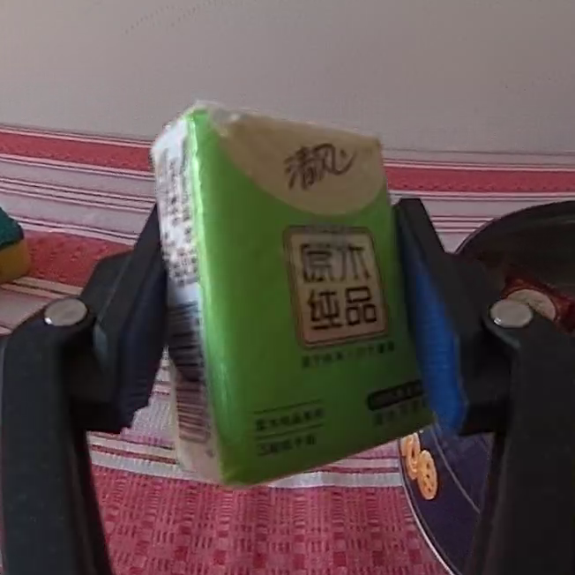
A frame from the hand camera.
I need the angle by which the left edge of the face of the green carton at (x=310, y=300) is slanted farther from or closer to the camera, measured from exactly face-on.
Closer by 31 deg.
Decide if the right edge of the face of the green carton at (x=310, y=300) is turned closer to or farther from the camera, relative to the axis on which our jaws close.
Farther.
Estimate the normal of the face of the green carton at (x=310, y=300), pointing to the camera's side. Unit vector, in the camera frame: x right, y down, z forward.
(0.48, -0.06, -0.88)
